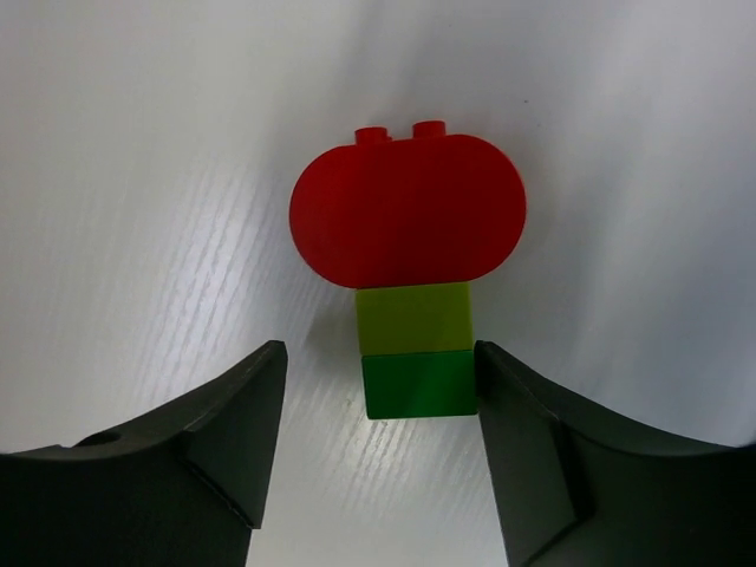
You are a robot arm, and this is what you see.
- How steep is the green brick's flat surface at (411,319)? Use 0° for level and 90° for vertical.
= 3°.
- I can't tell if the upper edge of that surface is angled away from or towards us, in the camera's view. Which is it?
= Towards.
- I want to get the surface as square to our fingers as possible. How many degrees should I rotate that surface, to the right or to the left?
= Turn it 5° right.
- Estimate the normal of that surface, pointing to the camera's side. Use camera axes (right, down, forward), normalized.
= [-0.07, 0.13, -0.99]
